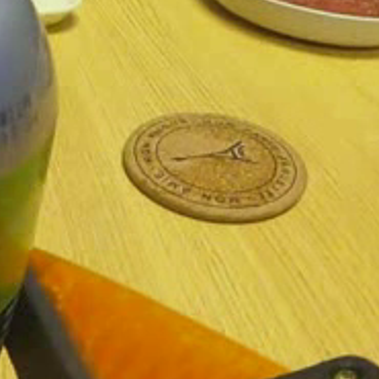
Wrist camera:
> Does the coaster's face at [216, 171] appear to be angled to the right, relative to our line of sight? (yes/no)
yes
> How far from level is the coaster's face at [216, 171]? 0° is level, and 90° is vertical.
2 degrees
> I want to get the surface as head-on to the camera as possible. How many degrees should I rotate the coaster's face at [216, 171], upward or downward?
turn it downward by 50 degrees
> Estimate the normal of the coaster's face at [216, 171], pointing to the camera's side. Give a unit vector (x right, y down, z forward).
(0.24, -0.71, -0.66)
